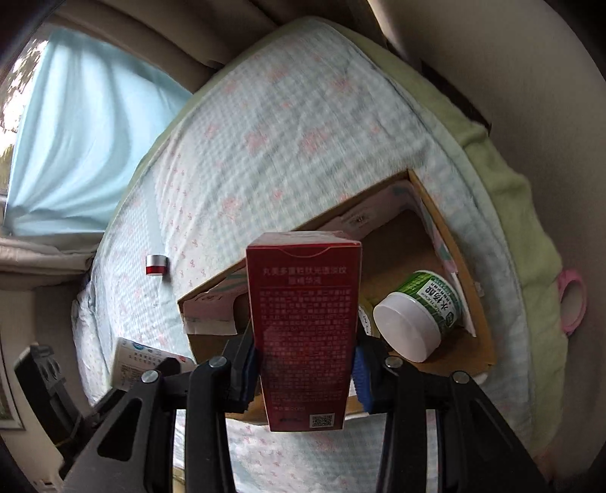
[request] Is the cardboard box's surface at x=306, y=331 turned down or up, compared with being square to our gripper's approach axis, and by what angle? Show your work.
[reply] Normal (right, down, forward): (0.02, 0.12, -0.99)
Fingers: (0.00, -0.21, 0.98)
Result: 6 degrees up
